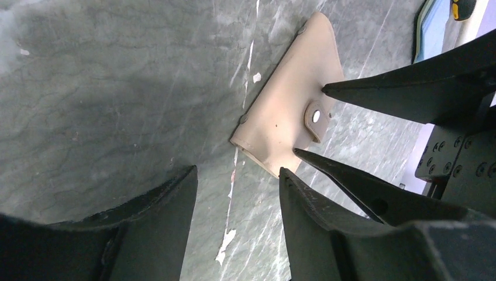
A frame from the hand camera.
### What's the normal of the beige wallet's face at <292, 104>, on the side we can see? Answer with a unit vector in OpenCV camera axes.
[0.61, 0.29, -0.73]

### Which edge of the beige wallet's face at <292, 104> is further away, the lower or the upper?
The lower edge.

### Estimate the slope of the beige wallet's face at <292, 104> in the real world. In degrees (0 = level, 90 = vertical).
7 degrees.

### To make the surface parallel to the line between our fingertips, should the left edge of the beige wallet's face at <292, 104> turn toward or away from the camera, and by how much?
Turn it away from the camera by 38 degrees.

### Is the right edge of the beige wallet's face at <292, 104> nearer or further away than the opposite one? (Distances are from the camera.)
Further away.

